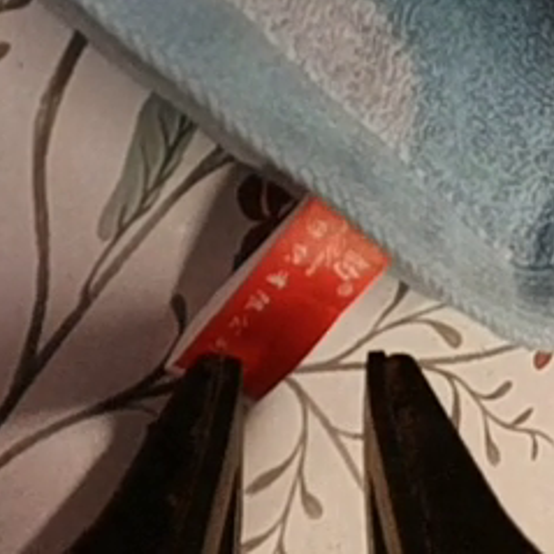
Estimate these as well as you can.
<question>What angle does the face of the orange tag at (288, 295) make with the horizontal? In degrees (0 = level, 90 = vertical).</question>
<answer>28°</answer>
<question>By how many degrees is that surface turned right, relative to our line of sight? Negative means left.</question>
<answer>16</answer>
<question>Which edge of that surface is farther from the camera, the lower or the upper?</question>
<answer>The lower edge</answer>
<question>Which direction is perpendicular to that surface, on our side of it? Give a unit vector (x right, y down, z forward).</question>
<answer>[0.22, 0.47, -0.85]</answer>
